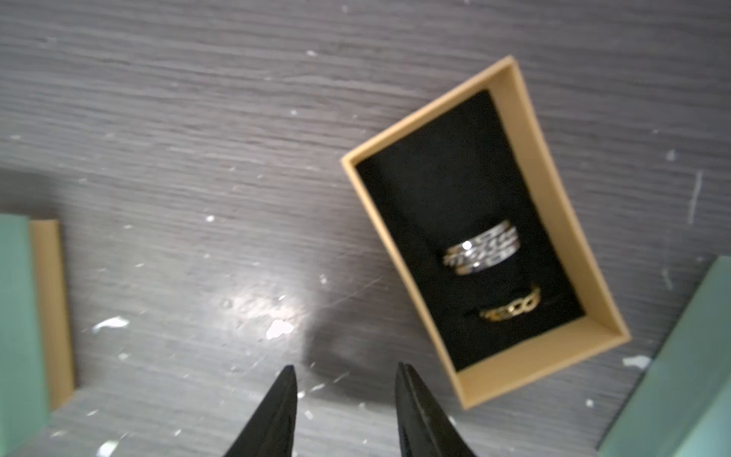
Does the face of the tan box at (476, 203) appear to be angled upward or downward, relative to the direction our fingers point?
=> Up
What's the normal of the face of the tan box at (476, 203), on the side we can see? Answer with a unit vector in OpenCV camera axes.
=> [-0.05, 0.14, -0.99]
